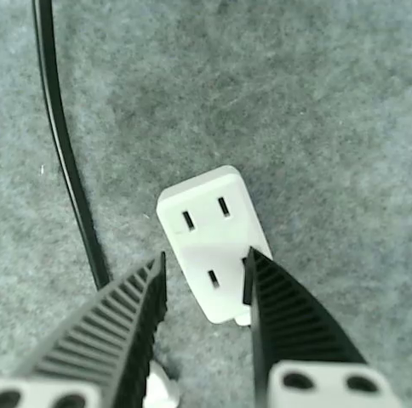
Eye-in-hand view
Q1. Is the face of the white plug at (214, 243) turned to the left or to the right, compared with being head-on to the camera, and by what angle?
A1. 3 degrees to the right

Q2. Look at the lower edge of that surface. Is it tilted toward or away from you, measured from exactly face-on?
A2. away from me

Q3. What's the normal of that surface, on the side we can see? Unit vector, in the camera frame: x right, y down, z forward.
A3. (0.03, 0.31, -0.95)

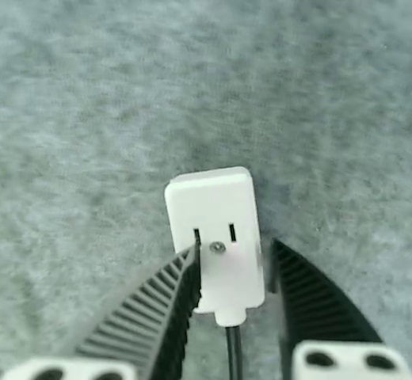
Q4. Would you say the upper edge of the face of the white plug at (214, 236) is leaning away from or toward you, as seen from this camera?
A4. toward me

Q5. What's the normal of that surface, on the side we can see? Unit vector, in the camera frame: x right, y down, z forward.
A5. (-0.11, 0.18, -0.98)

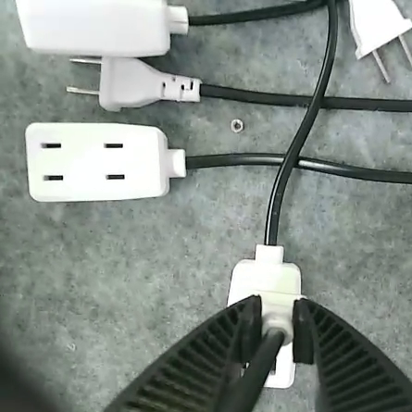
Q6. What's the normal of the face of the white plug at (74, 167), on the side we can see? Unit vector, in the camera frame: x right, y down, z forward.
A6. (0.03, 0.04, -1.00)

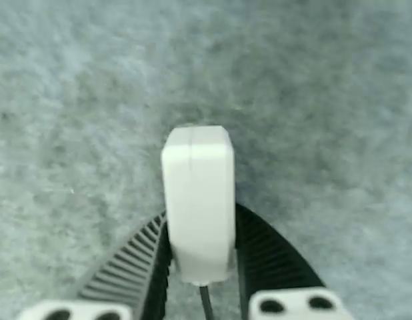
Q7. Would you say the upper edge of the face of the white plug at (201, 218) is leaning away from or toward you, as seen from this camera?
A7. toward me

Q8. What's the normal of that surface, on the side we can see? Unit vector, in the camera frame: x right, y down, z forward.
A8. (-0.04, 0.44, -0.89)

